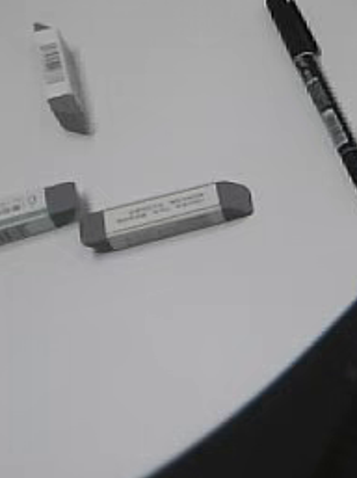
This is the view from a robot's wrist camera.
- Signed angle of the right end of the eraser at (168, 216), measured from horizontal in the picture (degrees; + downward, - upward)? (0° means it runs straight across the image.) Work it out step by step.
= Ends: right (250, 194); left (81, 240)
Result: -15
